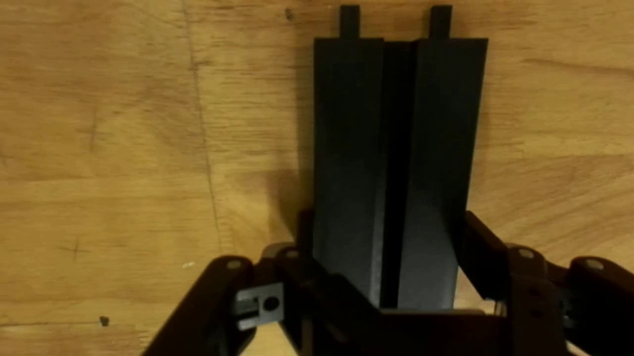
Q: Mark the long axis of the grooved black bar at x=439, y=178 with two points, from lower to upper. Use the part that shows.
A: x=424, y=313 and x=456, y=38
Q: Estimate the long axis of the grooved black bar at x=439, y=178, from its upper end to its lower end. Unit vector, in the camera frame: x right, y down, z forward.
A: [-0.03, 0.97, 0.25]
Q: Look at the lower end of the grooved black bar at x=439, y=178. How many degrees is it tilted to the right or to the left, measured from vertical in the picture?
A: 7 degrees left
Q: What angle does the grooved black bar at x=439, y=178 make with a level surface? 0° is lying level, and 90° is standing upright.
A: 3 degrees
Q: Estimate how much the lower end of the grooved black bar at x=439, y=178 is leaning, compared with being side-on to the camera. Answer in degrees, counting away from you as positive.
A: 15
